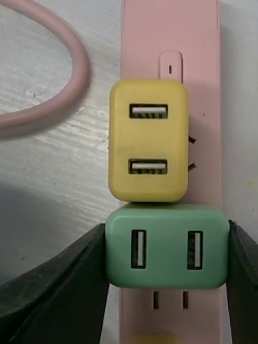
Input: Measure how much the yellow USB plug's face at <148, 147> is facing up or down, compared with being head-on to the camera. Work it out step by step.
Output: Normal (right, down, forward): [-0.11, 0.01, -0.99]
Result: 3 degrees up
